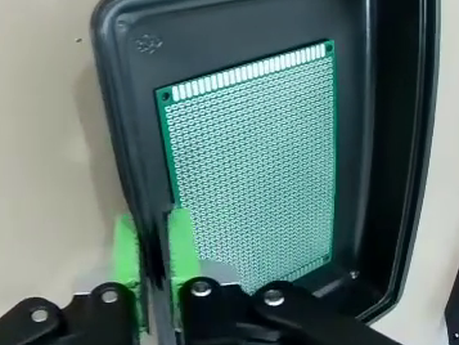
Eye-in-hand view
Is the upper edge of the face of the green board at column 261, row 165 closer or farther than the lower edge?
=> closer
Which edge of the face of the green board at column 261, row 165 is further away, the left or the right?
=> the right edge
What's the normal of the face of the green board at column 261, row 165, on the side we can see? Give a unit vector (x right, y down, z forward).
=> (0.49, 0.42, -0.76)
